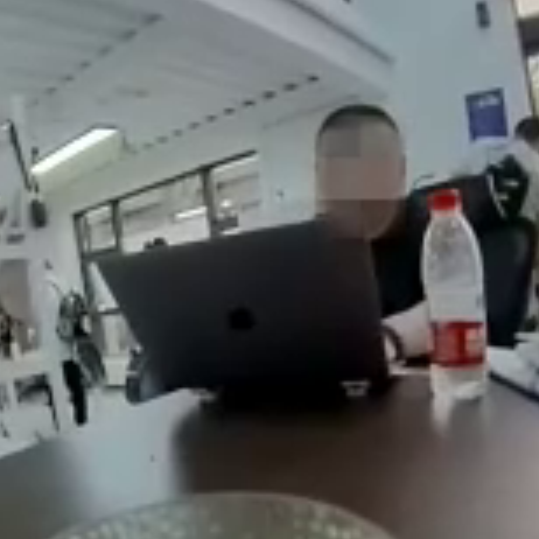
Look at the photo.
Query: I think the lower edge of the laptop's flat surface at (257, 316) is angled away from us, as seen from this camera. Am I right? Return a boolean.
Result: True
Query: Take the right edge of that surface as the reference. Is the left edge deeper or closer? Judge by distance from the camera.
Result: Deeper.
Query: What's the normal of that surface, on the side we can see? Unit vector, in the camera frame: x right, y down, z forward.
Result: (-0.20, 0.56, -0.81)
